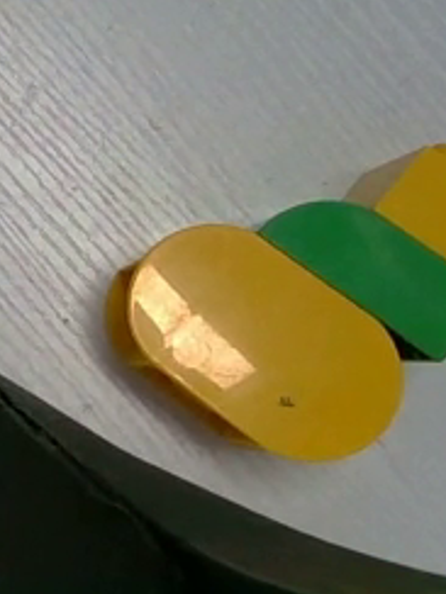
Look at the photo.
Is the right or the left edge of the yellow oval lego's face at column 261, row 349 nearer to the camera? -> the left edge
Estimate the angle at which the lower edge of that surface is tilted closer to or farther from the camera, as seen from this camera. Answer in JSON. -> {"direction": "closer", "degrees": 1}
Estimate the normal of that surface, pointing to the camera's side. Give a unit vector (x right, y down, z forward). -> x=0.26, y=-0.07, z=-0.96
